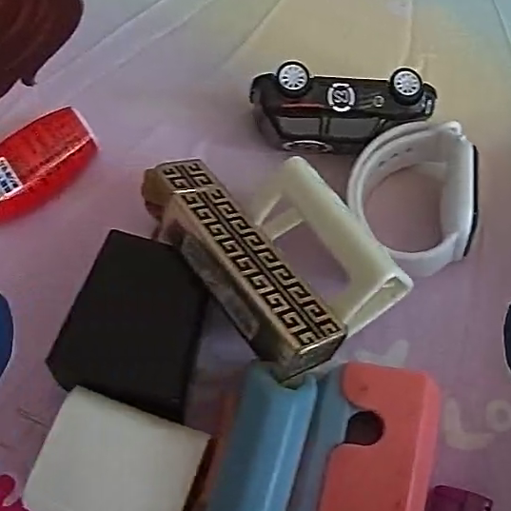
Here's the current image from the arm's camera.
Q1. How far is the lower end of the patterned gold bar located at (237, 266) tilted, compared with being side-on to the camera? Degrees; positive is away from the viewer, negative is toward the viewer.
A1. -30

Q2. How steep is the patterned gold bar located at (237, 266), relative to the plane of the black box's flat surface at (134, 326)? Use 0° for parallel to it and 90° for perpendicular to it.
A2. 5 degrees

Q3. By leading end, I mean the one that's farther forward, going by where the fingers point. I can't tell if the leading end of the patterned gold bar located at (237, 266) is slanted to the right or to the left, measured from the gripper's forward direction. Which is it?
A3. to the left

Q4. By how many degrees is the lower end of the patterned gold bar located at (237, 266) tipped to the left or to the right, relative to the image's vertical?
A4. to the right by 38 degrees

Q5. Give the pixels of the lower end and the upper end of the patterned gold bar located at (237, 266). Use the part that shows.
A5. (319, 368) and (158, 161)

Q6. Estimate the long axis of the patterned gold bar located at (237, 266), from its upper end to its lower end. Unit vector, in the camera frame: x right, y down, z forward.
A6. x=0.56, y=0.69, z=-0.47

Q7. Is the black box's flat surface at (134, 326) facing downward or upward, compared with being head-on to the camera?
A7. upward

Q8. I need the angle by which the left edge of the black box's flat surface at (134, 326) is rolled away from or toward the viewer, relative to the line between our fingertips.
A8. toward the viewer by 5 degrees

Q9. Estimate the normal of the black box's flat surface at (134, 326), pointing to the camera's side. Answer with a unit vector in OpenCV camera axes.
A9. x=0.11, y=-0.54, z=-0.84

